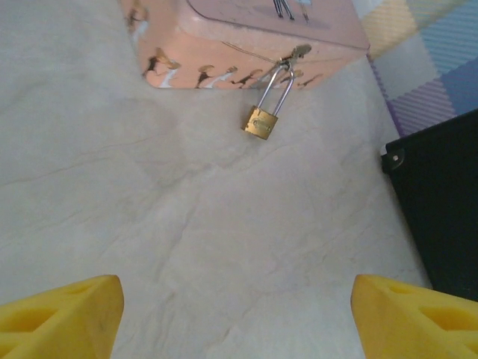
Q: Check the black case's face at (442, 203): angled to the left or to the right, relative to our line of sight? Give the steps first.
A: Normal (right, down, forward): (-0.77, 0.20, -0.60)
Result: Left.
